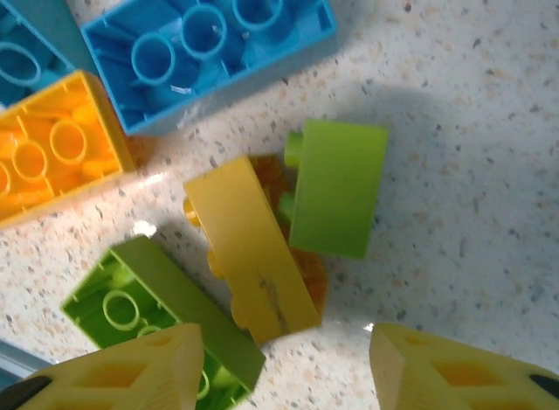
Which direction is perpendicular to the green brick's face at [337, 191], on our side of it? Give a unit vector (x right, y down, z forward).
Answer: x=-0.21, y=0.16, z=-0.96
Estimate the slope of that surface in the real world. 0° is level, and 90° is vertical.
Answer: 1°
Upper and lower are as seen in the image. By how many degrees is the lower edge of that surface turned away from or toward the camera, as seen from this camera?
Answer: 7° away
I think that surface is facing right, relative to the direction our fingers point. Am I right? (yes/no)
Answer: No
